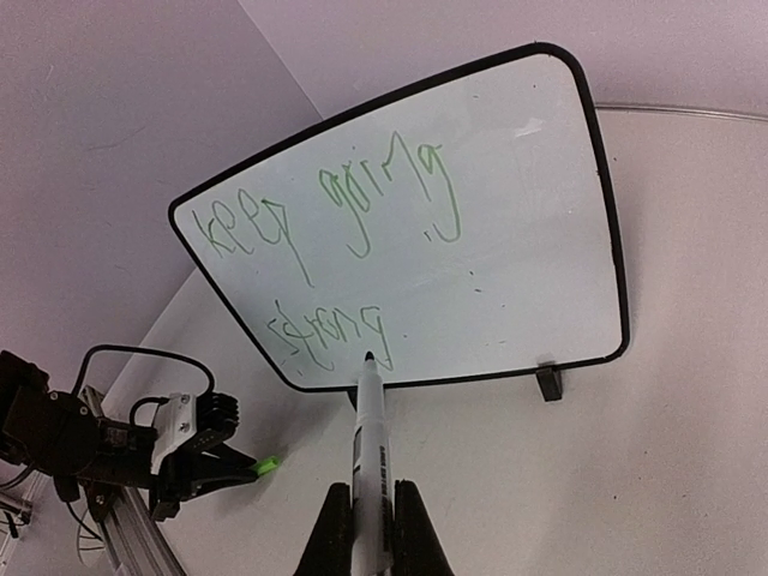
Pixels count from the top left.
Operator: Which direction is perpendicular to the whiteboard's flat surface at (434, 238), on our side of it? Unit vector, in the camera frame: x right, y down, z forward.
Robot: x=-0.28, y=0.61, z=-0.74
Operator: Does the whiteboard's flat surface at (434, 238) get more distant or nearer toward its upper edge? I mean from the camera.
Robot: nearer
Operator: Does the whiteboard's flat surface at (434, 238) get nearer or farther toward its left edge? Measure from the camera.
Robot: farther
